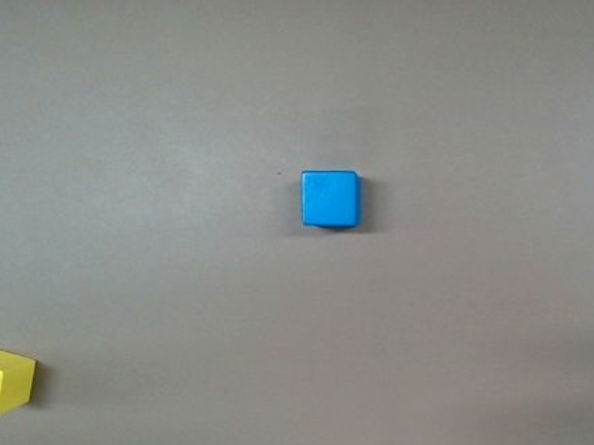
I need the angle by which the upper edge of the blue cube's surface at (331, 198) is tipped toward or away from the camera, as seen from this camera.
4° away from the camera
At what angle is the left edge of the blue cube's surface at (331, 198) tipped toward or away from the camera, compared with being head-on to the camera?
7° away from the camera
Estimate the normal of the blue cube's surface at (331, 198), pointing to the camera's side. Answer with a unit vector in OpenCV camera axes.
(-0.17, -0.03, -0.98)
